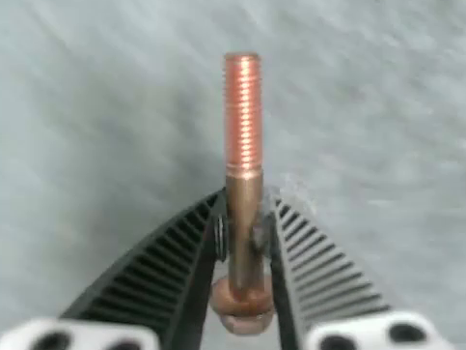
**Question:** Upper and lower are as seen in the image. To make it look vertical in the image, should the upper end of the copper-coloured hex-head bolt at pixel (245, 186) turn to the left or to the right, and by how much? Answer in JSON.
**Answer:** {"turn": "right", "degrees": 1}

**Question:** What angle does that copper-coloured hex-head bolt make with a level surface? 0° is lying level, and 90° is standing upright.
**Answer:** 4°

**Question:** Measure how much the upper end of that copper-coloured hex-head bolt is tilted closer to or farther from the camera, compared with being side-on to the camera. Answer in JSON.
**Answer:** {"direction": "closer", "degrees": 14}

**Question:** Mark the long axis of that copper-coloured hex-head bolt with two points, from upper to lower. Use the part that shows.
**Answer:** (243, 52) and (247, 333)

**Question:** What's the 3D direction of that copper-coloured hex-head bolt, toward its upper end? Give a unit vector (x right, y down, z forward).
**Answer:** [-0.02, -0.98, -0.19]

